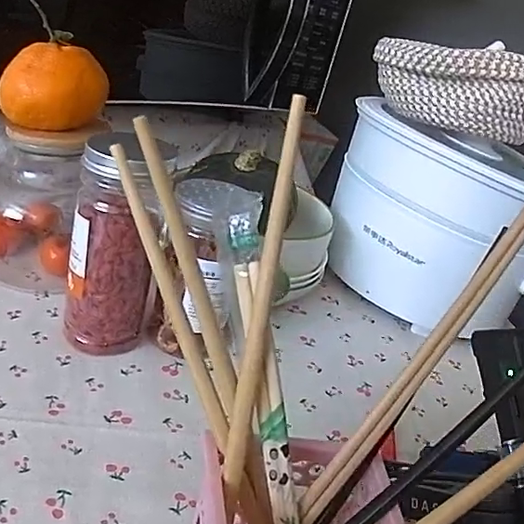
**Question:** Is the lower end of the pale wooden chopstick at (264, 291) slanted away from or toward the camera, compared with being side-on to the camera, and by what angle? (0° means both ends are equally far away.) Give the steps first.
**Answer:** Ends: lower (229, 491); upper (299, 94)
Axis, upper to lower (right, down, forward): x=-0.17, y=0.98, z=0.08
Result: Away from the camera by 8 deg.

